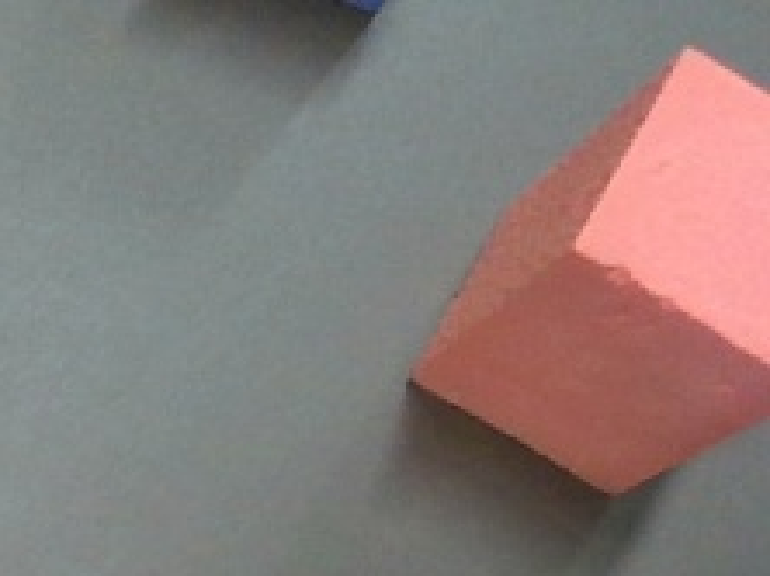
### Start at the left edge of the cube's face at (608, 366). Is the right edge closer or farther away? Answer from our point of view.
closer

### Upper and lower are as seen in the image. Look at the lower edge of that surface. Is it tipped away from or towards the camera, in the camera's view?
away

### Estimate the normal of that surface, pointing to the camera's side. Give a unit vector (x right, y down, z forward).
x=-0.34, y=0.67, z=-0.66

